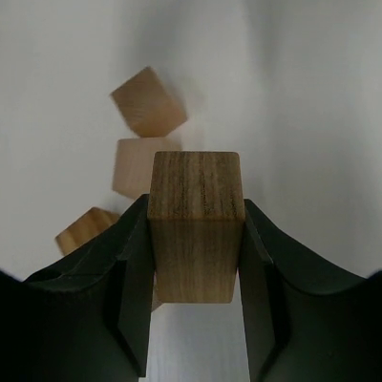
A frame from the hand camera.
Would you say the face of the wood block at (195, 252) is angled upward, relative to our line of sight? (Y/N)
N
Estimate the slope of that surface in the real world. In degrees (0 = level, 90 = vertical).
65°
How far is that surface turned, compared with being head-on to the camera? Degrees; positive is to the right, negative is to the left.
0
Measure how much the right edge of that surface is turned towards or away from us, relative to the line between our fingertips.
0°
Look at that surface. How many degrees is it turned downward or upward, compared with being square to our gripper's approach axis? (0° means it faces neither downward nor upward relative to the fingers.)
up by 5°
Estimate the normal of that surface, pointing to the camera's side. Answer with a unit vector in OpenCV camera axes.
[-0.01, 0.76, -0.65]
